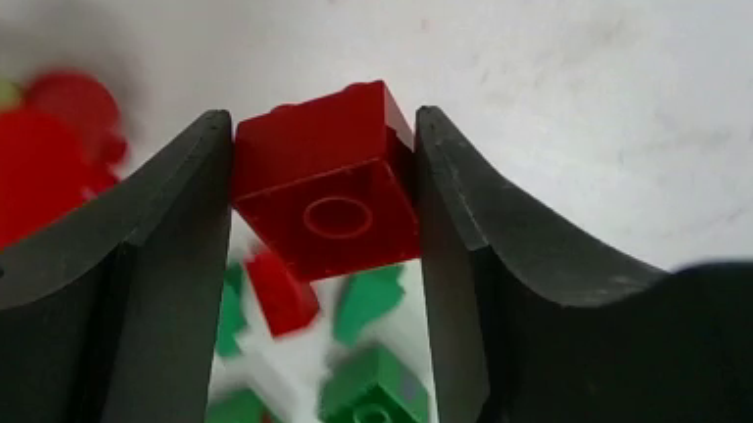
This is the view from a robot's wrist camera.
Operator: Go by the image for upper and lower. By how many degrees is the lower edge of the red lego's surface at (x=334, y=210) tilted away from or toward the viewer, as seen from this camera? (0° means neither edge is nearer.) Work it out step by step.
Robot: Normal (right, down, forward): [0.03, 0.83, -0.56]
Result: away by 56°
